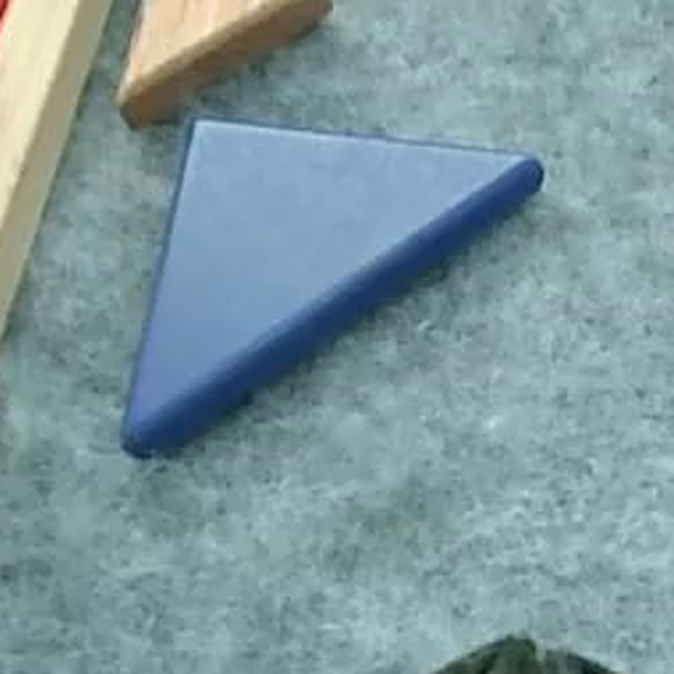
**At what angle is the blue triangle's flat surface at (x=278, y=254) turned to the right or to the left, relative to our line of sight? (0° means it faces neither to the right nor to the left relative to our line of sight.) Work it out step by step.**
Normal (right, down, forward): (-0.17, -0.38, -0.91)
Result: 13 deg left

